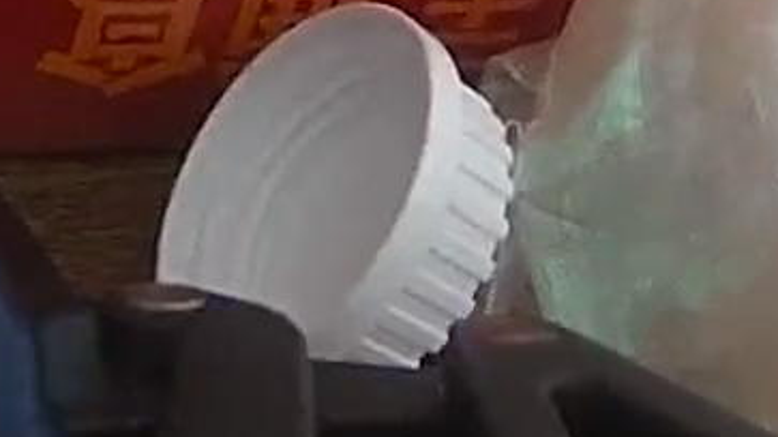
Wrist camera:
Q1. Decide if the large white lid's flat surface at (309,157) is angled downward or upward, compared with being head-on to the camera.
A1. upward

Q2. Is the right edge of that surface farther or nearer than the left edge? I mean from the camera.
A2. nearer

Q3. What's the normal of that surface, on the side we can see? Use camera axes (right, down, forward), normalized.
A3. (-0.53, -0.48, -0.70)

